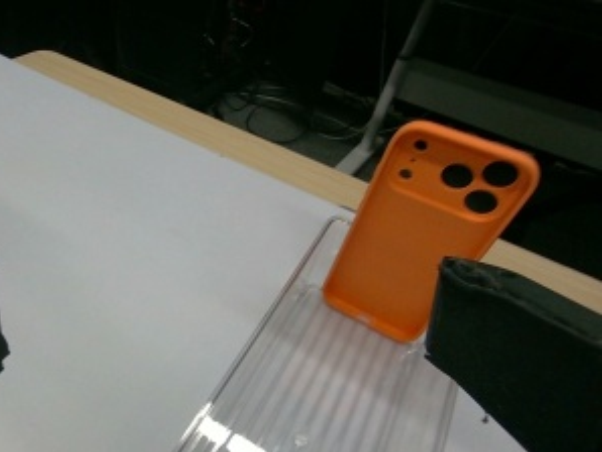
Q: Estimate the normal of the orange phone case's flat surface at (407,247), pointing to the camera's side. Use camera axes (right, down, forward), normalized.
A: (-0.34, 0.45, -0.83)
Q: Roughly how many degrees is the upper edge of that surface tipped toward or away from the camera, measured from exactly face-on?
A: 30° toward the camera
